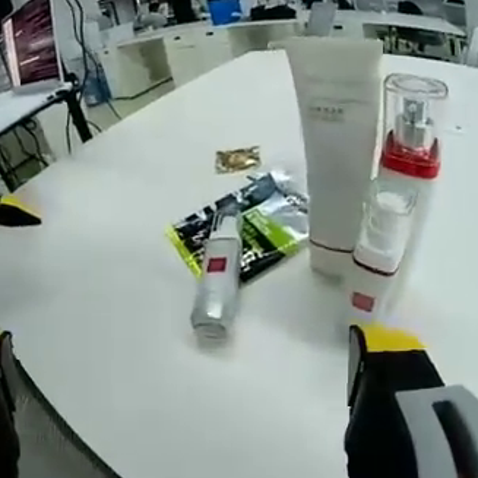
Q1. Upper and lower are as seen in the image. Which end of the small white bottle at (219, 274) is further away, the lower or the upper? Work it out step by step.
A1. Ends: upper (227, 208); lower (211, 340)
Axis, lower to upper (right, down, forward): [0.04, -0.72, 0.69]
Result: The upper end

